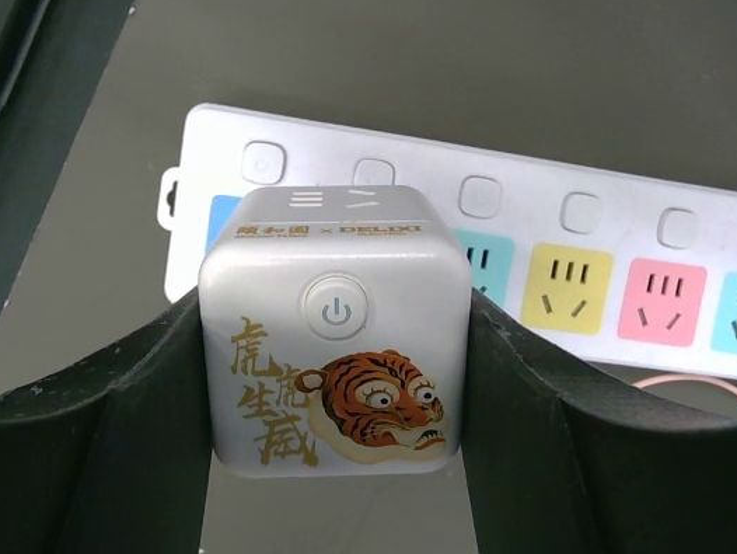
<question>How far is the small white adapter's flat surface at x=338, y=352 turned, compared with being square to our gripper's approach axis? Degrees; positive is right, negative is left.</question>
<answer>2</answer>
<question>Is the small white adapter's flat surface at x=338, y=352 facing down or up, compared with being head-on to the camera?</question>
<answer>down</answer>
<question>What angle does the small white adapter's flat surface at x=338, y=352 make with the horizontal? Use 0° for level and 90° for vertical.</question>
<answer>3°</answer>
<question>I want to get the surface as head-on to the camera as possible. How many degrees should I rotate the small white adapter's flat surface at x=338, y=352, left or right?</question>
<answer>turn it left by 1°</answer>
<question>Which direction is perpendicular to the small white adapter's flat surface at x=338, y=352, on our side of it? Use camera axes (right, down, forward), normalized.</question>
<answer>x=0.07, y=0.24, z=-0.97</answer>
